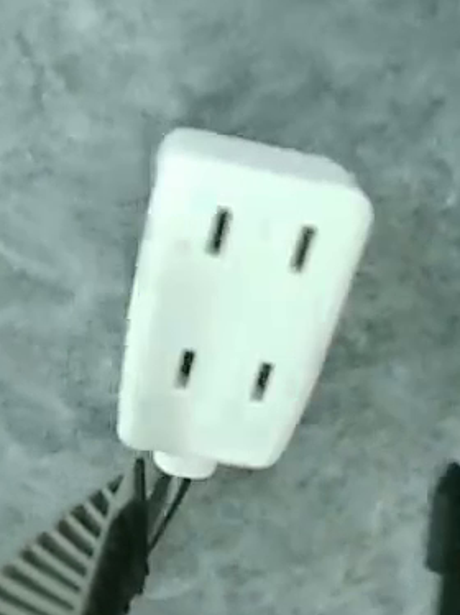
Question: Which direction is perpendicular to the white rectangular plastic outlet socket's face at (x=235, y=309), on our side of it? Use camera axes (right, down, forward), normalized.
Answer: [0.01, 0.39, -0.92]

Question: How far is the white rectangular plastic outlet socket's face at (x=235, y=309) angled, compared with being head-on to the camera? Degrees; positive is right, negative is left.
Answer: 1

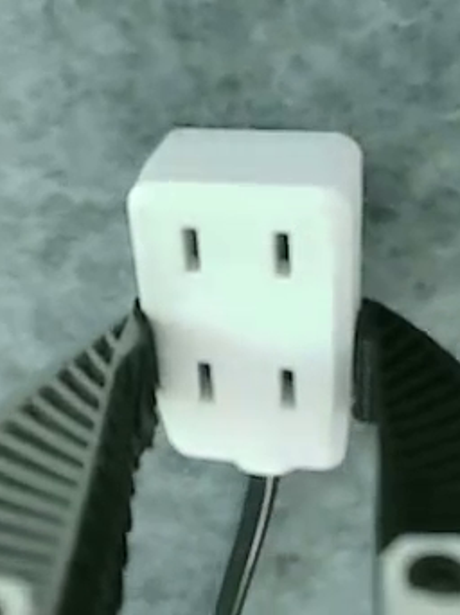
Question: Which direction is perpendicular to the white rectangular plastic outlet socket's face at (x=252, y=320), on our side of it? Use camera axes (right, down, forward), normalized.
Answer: [-0.20, 0.53, -0.82]

